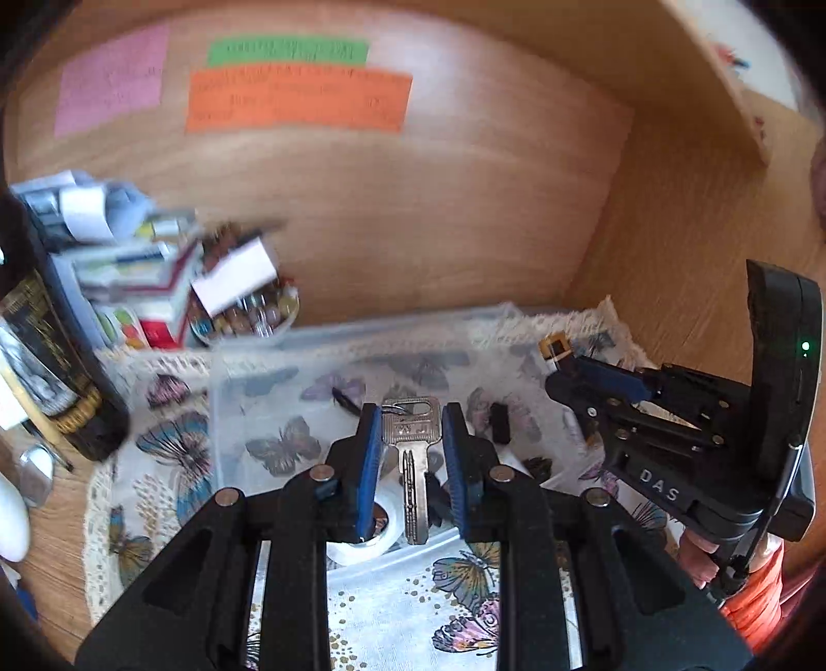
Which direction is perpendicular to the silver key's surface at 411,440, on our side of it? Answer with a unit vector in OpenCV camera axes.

(0.03, -0.51, -0.86)

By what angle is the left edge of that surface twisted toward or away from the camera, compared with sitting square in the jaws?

toward by 1°

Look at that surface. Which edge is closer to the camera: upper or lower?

lower

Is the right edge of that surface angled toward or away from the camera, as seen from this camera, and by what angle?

away by 1°

